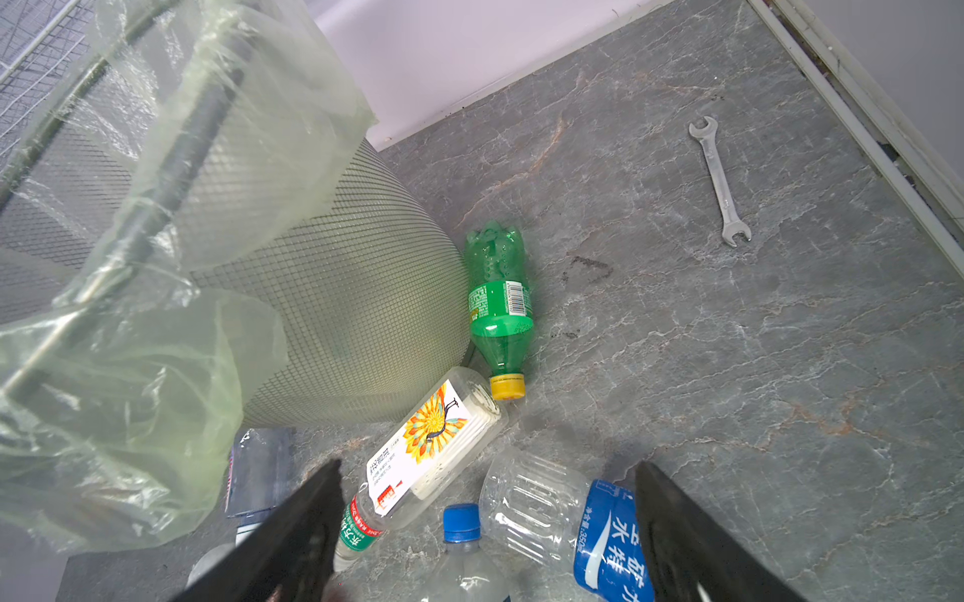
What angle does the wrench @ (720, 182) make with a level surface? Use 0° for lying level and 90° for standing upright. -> 1°
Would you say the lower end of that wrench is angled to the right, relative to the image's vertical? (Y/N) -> Y
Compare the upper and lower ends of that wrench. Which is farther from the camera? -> upper
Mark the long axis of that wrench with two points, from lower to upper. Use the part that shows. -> (738, 246) and (700, 118)
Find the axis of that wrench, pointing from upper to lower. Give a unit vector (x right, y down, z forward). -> x=-0.02, y=0.93, z=-0.36
